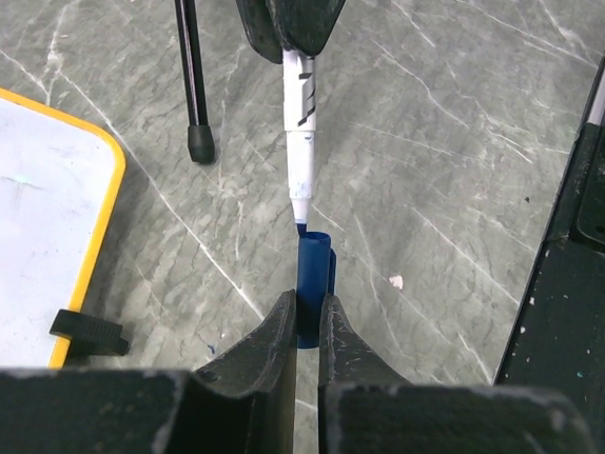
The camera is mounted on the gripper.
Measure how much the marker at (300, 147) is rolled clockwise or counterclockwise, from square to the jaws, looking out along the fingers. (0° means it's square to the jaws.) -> 0°
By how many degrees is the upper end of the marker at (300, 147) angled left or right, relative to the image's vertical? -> Left by 1°
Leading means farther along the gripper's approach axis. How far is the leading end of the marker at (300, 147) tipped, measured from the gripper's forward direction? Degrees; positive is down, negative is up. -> -59
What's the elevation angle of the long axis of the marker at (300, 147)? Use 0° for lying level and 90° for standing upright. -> 49°
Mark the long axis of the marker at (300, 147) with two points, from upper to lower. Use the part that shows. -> (298, 50) and (301, 235)
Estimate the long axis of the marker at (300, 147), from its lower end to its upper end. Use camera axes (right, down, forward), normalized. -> [-0.01, -0.97, -0.26]
